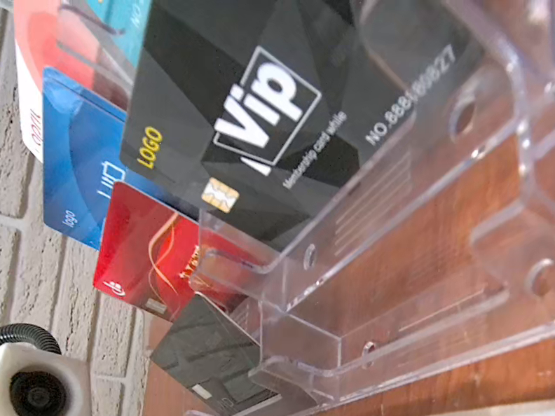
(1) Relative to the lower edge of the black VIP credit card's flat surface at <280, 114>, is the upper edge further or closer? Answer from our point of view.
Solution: closer
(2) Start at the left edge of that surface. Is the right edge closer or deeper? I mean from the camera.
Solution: closer
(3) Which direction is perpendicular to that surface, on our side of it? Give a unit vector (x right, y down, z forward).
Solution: [-0.26, 0.76, -0.59]
